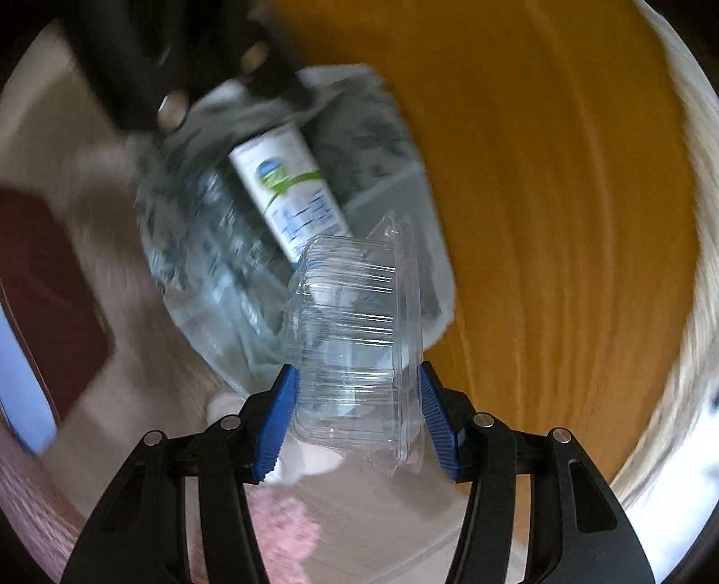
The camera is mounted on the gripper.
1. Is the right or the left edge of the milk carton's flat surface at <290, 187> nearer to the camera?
left
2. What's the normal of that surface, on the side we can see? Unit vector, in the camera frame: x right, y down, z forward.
(0.47, 0.14, -0.87)
